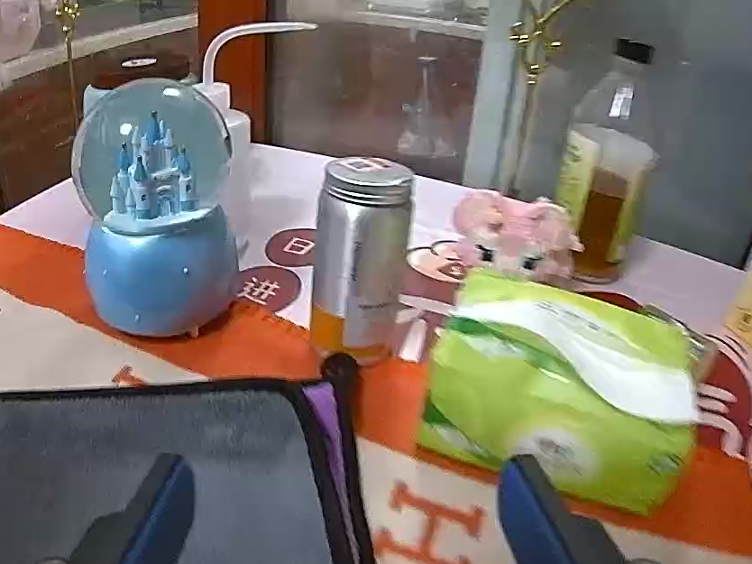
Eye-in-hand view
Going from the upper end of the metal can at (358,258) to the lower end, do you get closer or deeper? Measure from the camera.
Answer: Deeper.
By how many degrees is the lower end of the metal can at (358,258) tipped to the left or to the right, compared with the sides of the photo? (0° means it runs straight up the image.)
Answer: Left by 7 degrees.
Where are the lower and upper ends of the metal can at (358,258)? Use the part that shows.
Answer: (345,360) and (370,157)
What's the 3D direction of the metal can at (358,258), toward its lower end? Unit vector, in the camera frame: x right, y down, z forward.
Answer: (-0.13, 0.90, 0.42)
